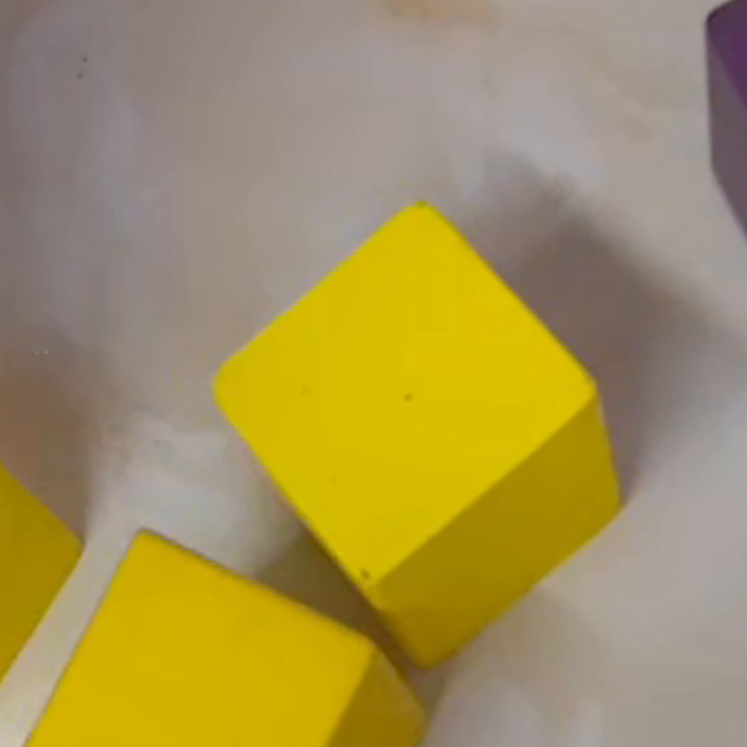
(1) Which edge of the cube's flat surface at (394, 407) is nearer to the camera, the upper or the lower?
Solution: the lower edge
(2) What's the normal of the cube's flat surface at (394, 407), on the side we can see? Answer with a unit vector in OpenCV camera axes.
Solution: [-0.23, -0.42, -0.88]
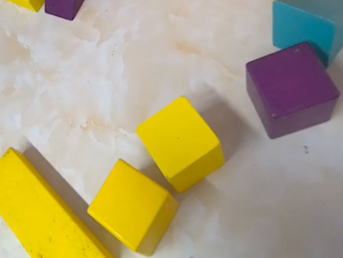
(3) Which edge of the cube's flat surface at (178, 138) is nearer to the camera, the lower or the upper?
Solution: the lower edge
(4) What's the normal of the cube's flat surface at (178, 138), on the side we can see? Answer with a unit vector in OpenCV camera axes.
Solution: [-0.19, -0.34, -0.92]
